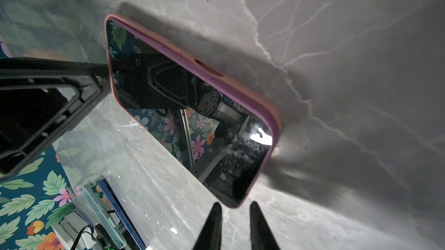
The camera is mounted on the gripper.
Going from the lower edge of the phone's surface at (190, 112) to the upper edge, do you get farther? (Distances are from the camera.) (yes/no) no
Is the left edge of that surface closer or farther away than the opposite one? farther away
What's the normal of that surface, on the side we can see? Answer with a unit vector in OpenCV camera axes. [-0.53, 0.32, -0.79]
